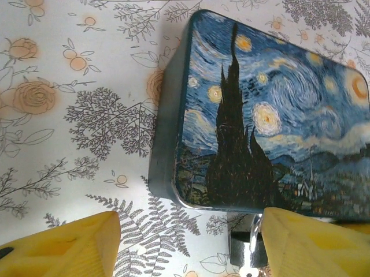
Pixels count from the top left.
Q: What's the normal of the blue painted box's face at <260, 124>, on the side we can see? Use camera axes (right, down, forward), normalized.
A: [0.36, -0.19, -0.91]
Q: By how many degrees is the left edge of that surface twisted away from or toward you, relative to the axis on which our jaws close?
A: Toward by 22 degrees
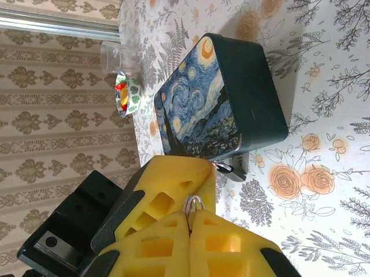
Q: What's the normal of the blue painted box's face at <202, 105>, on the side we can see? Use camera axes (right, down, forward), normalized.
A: [-0.86, 0.11, -0.50]
